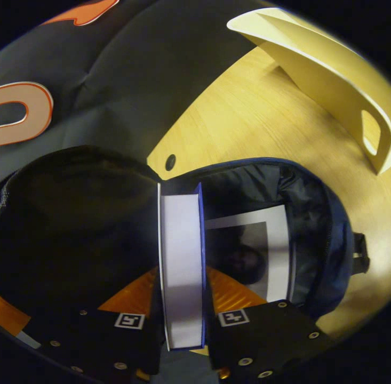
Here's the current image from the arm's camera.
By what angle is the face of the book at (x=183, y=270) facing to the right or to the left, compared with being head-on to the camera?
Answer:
Right by 2 degrees
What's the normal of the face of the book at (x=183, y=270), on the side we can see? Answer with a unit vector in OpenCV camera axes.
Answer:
(0.10, -0.37, -0.92)
